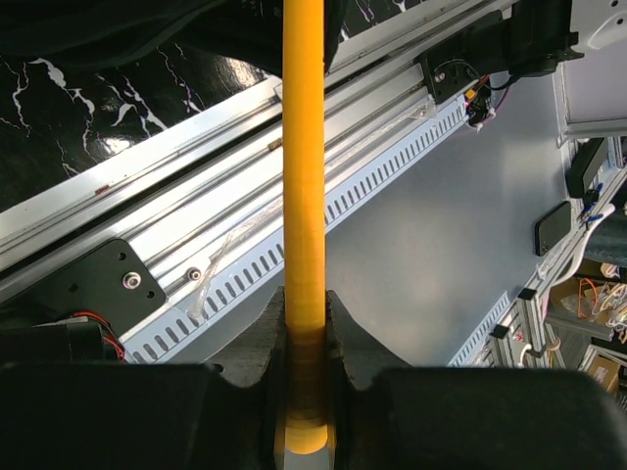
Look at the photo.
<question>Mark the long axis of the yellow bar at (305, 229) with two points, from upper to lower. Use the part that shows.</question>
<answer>(304, 0) and (306, 453)</answer>
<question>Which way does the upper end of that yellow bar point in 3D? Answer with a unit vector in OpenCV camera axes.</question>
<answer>(0.00, -0.99, -0.11)</answer>
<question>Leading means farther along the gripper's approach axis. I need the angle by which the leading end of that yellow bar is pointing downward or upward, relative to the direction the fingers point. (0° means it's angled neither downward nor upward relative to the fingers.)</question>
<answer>Up by 47 degrees</answer>
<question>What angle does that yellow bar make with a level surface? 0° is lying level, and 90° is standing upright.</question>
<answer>2 degrees</answer>
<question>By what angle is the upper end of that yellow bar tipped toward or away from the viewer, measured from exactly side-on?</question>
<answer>Toward by 8 degrees</answer>
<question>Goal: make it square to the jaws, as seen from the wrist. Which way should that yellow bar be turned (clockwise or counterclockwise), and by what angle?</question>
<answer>Turn it CW by 1 degree</answer>
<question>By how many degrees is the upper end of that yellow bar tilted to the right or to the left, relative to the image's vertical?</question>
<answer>0 degrees</answer>
